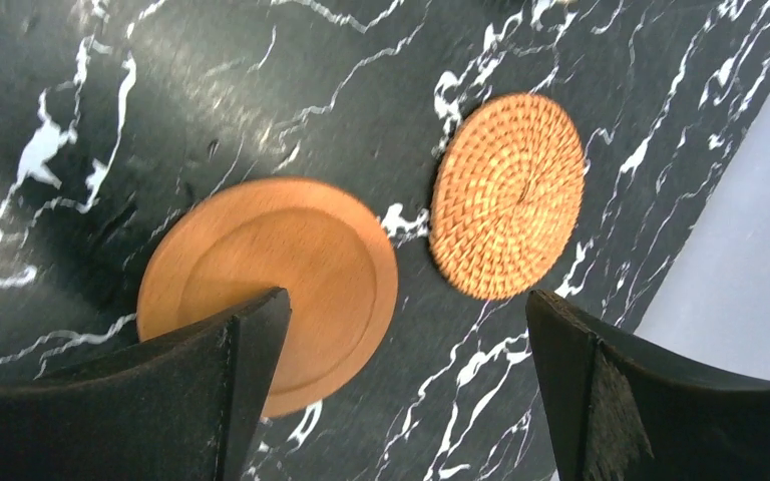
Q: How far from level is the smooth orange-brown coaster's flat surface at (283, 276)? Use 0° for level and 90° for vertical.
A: 7 degrees
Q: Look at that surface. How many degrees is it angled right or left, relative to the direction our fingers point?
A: Right by 30 degrees
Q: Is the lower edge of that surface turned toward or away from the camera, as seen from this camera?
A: Away from the camera
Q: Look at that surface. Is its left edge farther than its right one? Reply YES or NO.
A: NO
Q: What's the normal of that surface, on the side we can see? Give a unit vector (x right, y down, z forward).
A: (0.39, 0.32, -0.87)
